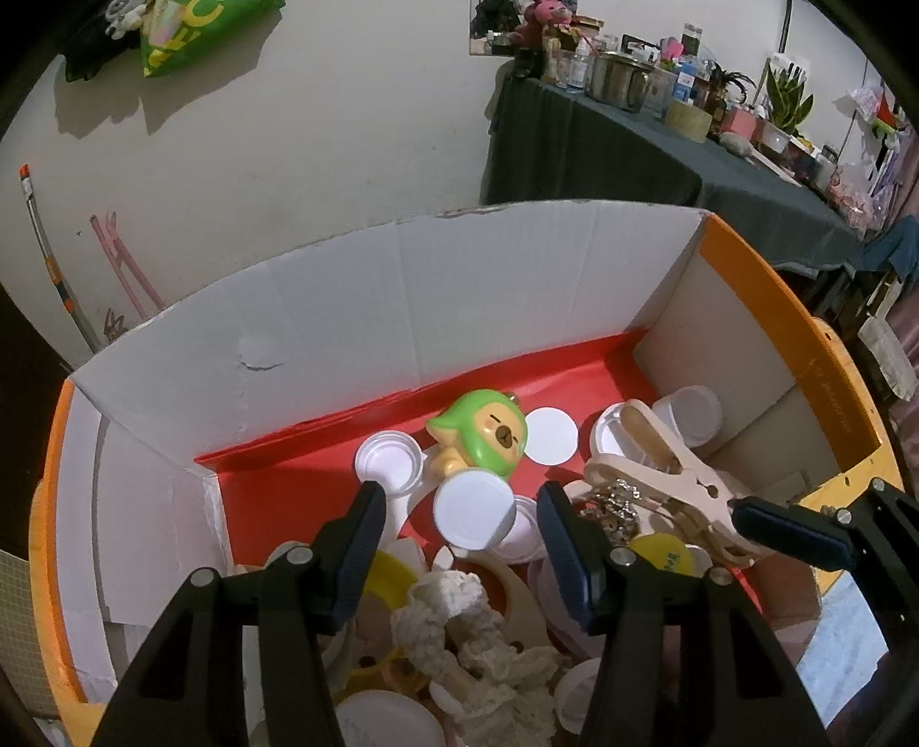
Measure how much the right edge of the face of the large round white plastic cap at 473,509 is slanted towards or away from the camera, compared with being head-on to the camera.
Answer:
away by 6°
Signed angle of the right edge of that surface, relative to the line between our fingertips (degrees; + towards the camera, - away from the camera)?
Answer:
-3
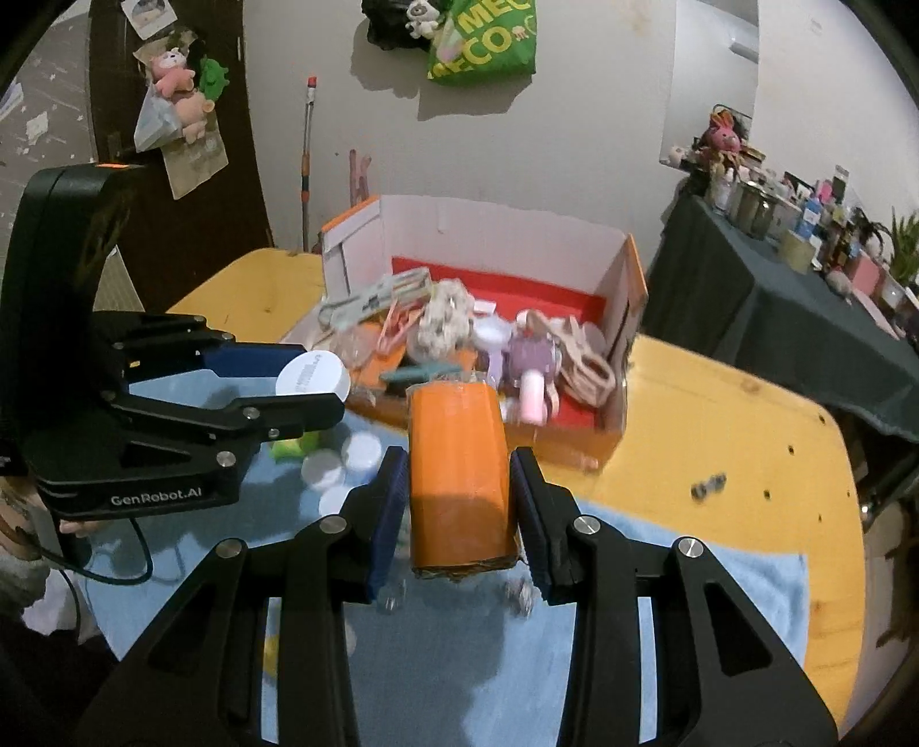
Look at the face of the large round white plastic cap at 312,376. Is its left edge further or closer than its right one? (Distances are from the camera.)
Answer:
further
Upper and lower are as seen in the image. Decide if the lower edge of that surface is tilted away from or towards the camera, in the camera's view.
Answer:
towards
